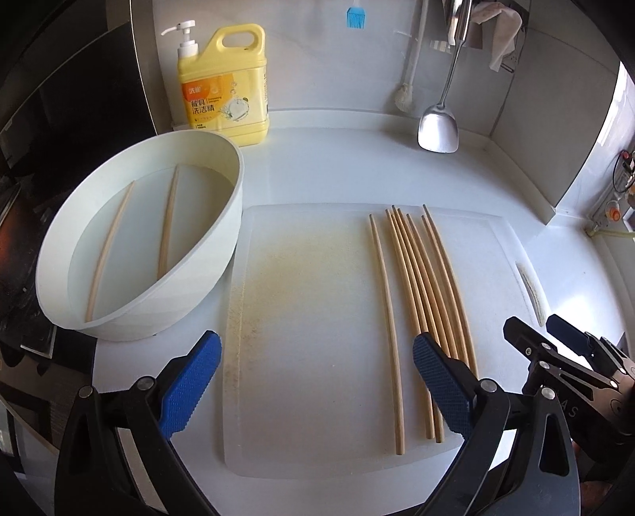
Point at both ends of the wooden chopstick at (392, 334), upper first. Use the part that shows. (372, 214) and (400, 455)
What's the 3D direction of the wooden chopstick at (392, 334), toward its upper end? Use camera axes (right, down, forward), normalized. (0.00, -0.82, 0.58)
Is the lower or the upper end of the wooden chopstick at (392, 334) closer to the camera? lower
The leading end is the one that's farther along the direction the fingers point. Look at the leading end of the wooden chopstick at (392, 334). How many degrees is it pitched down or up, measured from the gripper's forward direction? 41° up
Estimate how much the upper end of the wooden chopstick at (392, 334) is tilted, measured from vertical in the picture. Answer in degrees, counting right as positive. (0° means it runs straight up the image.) -7
